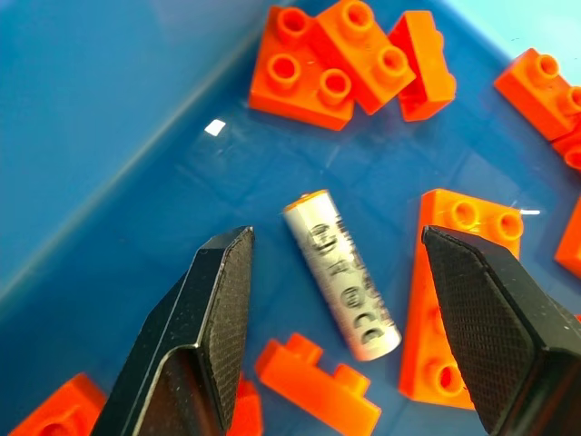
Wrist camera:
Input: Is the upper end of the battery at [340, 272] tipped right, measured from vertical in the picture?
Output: No
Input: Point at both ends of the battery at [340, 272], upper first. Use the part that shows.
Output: [304, 195] and [378, 357]
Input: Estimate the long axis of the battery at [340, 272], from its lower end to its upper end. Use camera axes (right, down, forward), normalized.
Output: x=-0.42, y=-0.91, z=0.04
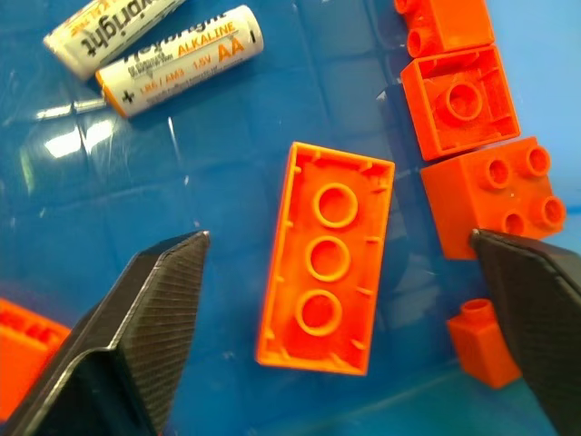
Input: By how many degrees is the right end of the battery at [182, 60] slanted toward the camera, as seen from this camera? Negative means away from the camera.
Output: -5
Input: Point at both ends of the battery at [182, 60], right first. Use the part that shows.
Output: [257, 23] and [106, 99]
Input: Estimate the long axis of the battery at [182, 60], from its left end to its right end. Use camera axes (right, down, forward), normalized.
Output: x=0.85, y=-0.50, z=0.14
